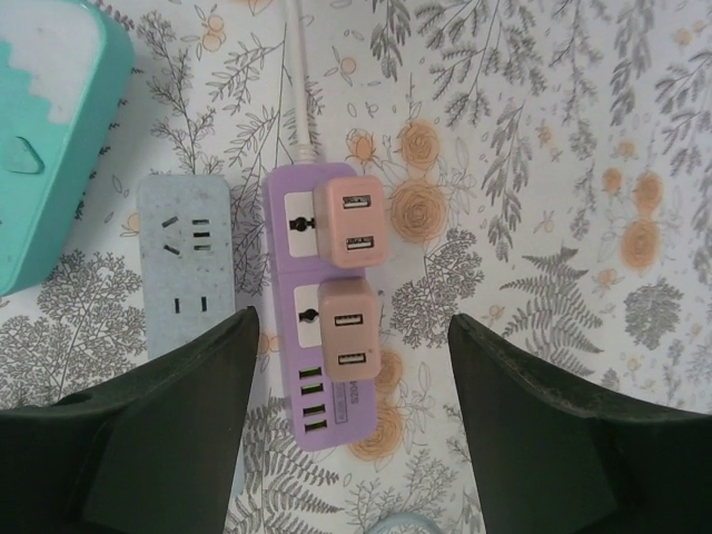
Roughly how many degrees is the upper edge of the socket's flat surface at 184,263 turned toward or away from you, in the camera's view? toward by 5°
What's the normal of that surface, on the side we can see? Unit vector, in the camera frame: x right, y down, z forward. x=0.30, y=0.10, z=-0.95
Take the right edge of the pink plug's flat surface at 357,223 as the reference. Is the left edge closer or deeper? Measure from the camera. closer
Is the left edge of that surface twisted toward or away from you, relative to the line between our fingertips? toward
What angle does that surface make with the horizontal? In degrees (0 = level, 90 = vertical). 3°
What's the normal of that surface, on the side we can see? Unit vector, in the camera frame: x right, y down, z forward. x=0.25, y=0.11, z=-0.96
